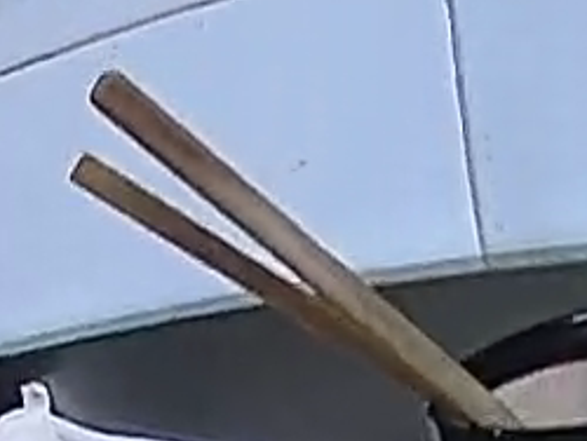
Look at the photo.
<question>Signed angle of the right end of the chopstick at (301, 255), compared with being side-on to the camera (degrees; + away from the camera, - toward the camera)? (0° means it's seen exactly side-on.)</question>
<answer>31</answer>
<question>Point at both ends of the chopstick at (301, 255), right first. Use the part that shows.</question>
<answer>(507, 435) and (99, 76)</answer>
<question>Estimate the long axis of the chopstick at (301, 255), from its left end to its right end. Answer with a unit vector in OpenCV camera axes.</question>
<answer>x=0.65, y=0.58, z=0.48</answer>
